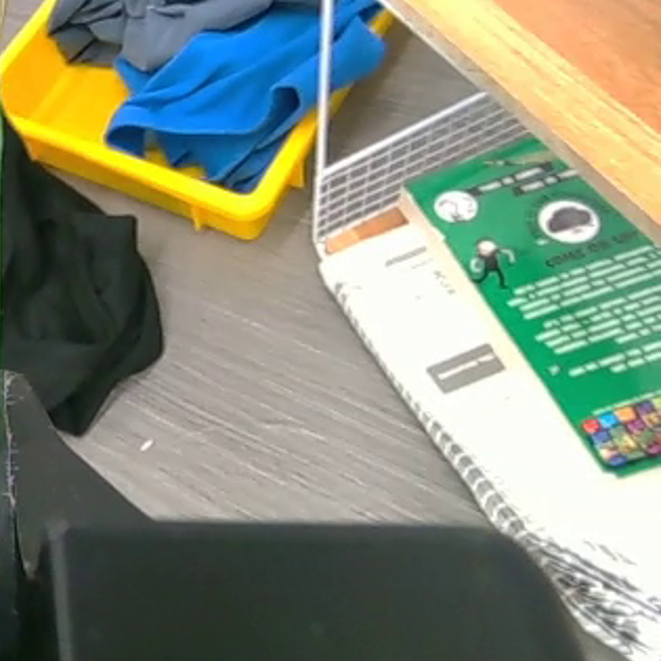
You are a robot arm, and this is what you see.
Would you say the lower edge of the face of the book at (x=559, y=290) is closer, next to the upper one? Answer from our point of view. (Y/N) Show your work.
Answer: Normal (right, down, forward): x=0.04, y=-0.45, z=-0.89
Result: Y
